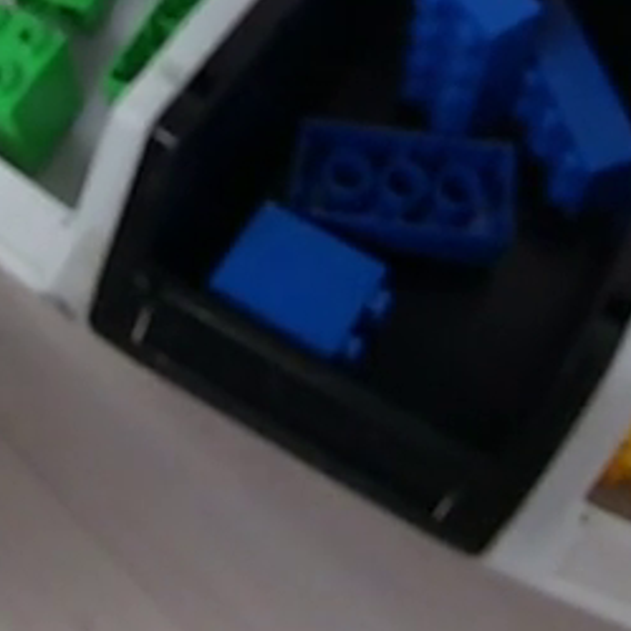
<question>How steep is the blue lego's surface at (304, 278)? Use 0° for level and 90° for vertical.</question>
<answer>2 degrees</answer>
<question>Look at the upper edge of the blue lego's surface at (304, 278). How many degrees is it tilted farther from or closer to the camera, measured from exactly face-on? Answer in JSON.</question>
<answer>{"direction": "farther", "degrees": 21}</answer>
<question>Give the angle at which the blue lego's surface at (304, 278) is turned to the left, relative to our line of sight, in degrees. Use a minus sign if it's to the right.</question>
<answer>-2</answer>
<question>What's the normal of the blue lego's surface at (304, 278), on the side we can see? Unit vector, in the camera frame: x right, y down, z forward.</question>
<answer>[0.04, -0.33, -0.94]</answer>
